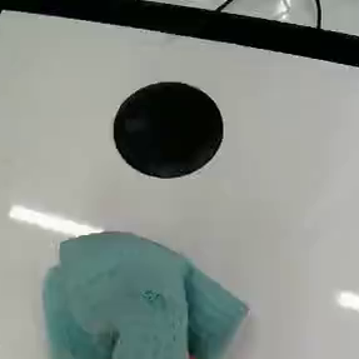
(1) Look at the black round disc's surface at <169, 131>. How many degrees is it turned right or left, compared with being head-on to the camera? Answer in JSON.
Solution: {"direction": "none", "degrees": 0}
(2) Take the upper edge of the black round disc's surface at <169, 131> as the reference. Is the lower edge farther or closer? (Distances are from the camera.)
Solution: Closer.
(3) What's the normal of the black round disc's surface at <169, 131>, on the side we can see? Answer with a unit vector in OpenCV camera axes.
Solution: [0.04, -0.55, -0.83]
